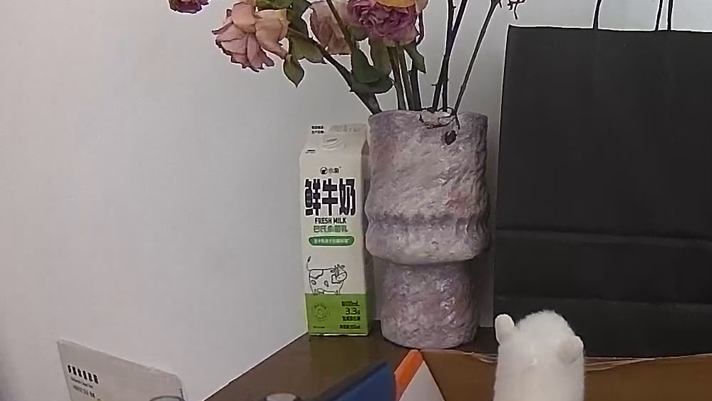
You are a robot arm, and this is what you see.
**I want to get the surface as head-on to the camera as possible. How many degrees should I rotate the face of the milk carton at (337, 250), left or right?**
Turn it 14° right.

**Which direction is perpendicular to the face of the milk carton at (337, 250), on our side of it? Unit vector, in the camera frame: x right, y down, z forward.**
[-0.21, 0.05, -0.98]

